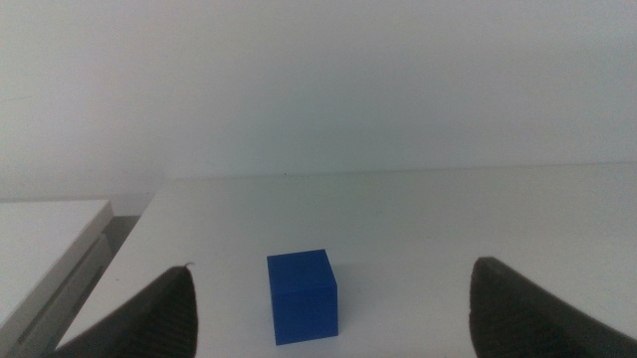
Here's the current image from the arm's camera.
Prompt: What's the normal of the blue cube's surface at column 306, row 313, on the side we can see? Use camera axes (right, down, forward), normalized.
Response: x=0.21, y=0.48, z=-0.85

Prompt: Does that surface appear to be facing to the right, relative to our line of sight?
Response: Yes.

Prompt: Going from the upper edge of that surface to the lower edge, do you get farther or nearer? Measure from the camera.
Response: Farther.

